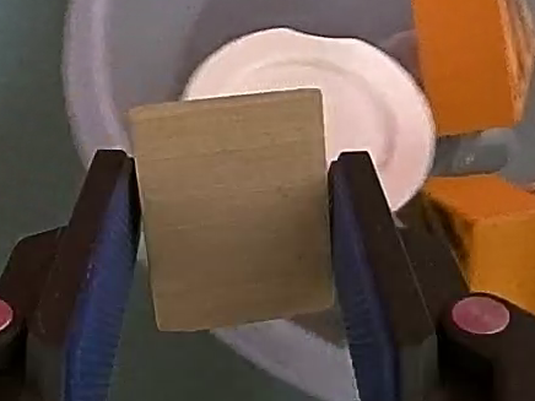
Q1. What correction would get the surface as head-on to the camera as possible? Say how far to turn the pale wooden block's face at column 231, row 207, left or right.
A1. turn it 4° left

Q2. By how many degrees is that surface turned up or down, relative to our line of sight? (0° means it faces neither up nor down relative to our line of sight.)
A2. 21° down

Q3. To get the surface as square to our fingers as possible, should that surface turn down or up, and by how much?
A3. turn it 12° down

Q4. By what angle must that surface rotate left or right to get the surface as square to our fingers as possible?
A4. turn it 4° left

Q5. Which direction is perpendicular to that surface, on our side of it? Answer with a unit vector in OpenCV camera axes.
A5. x=0.11, y=0.34, z=-0.93

